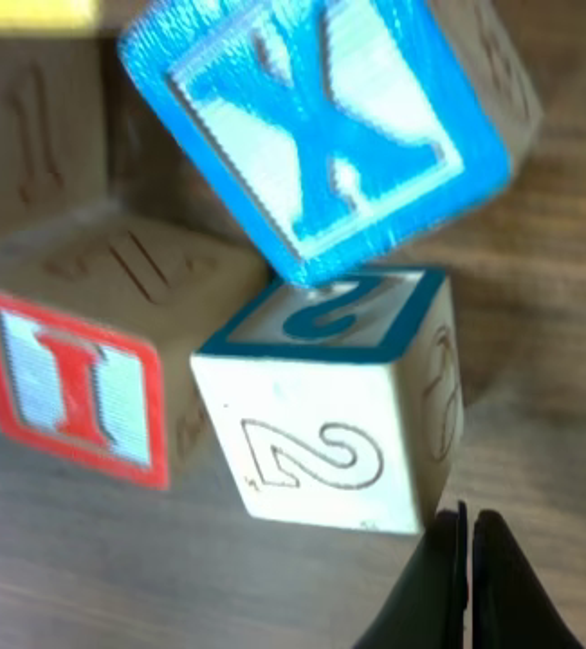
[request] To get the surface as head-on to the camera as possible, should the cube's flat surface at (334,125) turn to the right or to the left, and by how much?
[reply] turn it to the right by 23 deg
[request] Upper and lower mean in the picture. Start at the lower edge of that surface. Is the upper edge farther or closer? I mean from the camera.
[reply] closer
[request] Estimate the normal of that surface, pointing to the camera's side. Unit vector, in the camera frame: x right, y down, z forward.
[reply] (-0.43, 0.50, -0.75)
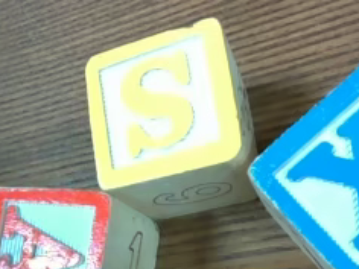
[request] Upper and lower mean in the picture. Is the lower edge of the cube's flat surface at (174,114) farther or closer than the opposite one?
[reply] closer
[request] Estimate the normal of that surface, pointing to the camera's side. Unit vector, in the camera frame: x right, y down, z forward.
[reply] (-0.30, -0.35, -0.89)
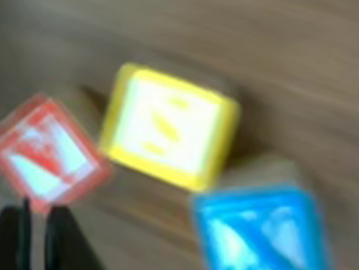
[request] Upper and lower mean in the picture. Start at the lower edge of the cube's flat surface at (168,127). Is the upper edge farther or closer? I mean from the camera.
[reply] closer
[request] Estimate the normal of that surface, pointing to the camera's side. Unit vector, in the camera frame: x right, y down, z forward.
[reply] (-0.13, 0.25, -0.96)
